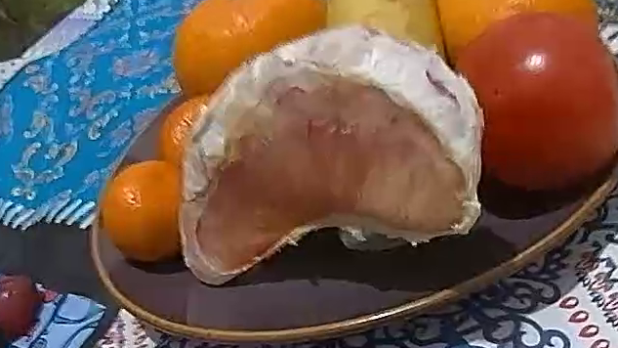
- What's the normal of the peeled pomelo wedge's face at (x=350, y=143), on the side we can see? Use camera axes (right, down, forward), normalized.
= (-0.67, 0.33, -0.66)
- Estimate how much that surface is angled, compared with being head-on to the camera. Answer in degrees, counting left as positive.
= 41
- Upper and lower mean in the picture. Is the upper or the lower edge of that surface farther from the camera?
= Lower.
